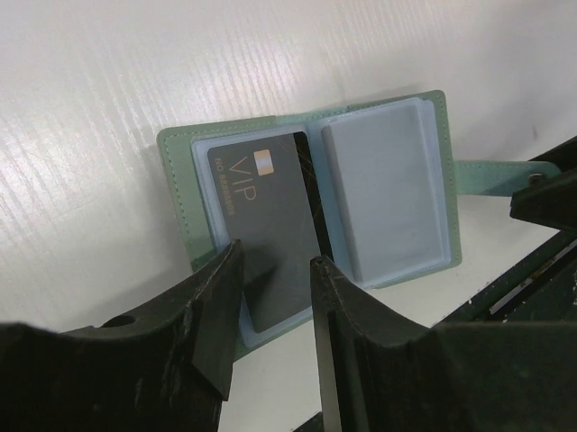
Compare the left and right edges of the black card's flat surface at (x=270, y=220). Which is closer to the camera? Left.
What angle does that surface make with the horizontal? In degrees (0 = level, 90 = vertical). 4°.
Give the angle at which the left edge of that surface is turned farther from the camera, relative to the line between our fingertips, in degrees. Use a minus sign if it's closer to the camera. -28
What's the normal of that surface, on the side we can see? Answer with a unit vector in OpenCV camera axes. (0.47, 0.04, -0.88)
